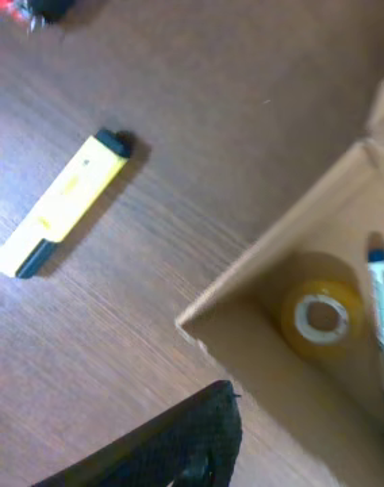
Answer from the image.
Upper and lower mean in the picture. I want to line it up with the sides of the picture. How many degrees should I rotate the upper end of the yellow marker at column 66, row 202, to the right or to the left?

Turn it left by 38 degrees

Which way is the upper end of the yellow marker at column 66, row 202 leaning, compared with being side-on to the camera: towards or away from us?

Towards

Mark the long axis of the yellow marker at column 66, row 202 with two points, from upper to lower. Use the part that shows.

column 117, row 135 and column 8, row 275

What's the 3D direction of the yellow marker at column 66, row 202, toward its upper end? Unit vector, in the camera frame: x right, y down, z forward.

[0.54, -0.79, -0.29]

